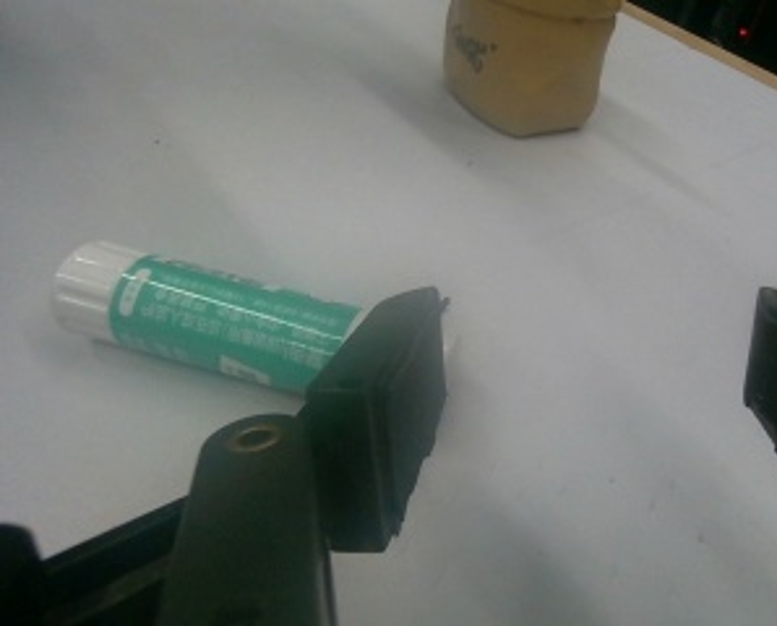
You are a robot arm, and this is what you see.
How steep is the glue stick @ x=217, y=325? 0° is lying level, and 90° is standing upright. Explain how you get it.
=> Ends: left x=52, y=280; right x=349, y=360
Axis, right to left (right, down, forward): (-0.92, -0.26, 0.28)
Up: (0.00, -0.71, -0.71)
Result: 1°
